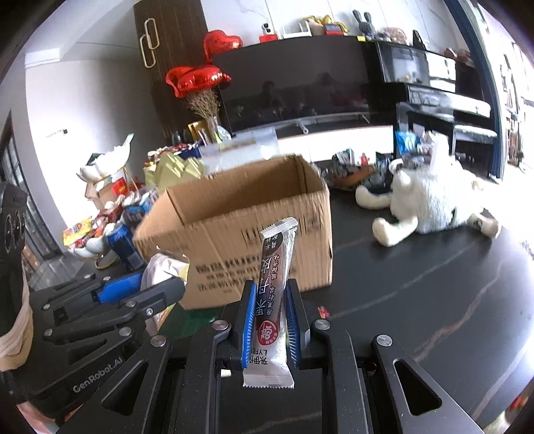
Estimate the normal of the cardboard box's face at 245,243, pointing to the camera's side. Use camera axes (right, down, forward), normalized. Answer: x=0.07, y=0.53, z=-0.85
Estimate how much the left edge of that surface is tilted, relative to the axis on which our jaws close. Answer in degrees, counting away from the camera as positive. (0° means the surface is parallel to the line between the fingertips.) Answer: -5
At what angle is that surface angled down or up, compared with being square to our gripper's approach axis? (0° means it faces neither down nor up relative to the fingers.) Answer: Down by 21 degrees.
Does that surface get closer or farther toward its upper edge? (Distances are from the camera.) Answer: Closer.
